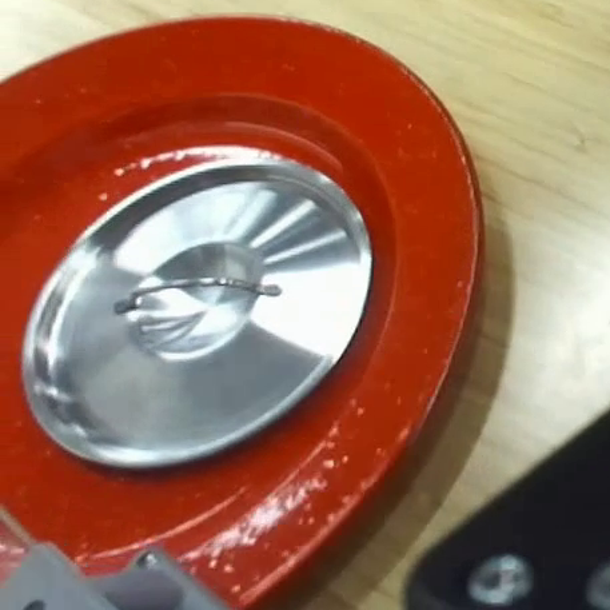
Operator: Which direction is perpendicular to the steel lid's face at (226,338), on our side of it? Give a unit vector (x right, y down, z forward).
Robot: [-0.42, -0.40, -0.82]
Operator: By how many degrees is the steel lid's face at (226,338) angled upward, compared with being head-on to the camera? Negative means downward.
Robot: 25
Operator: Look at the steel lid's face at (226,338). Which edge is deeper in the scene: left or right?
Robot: left
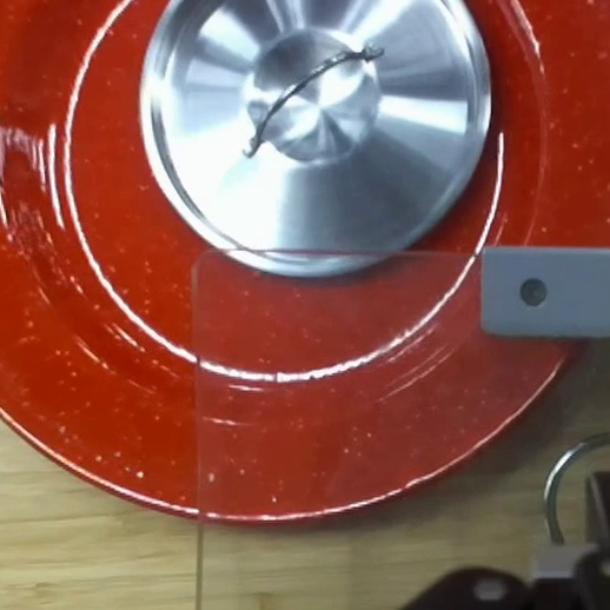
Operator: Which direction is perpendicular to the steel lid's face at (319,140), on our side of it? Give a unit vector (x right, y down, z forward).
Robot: [-0.32, -0.14, -0.94]
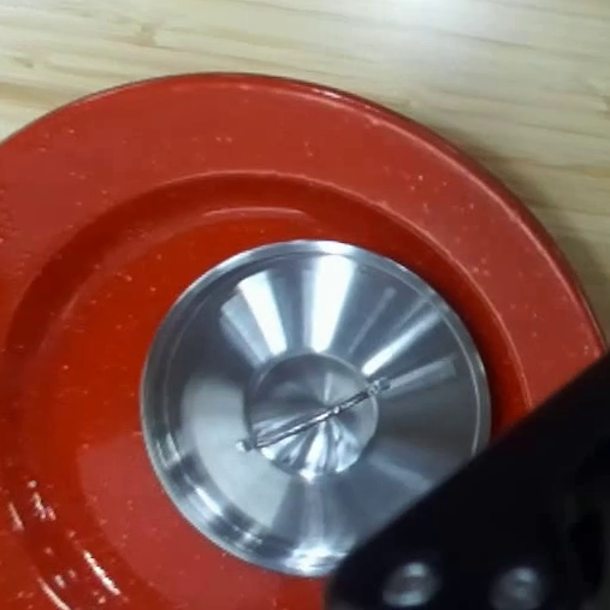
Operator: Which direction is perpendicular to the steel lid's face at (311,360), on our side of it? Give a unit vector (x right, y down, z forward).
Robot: [-0.42, 0.23, -0.88]
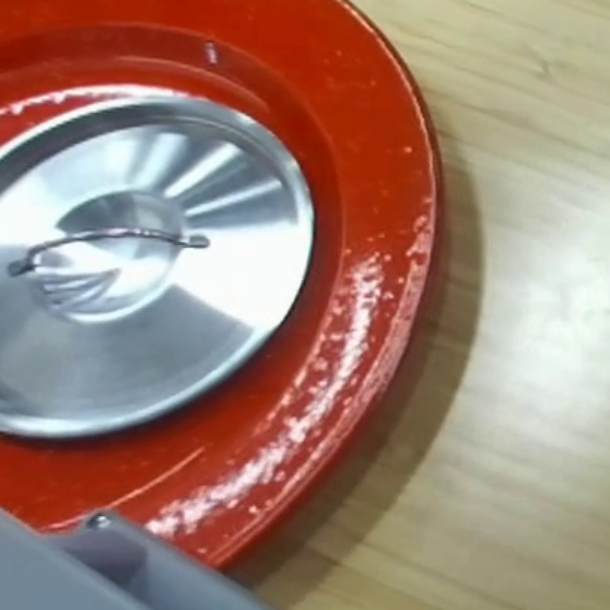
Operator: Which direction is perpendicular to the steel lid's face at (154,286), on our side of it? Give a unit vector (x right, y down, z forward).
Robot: [-0.40, -0.39, -0.83]
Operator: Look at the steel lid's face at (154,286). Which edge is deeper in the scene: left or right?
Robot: left
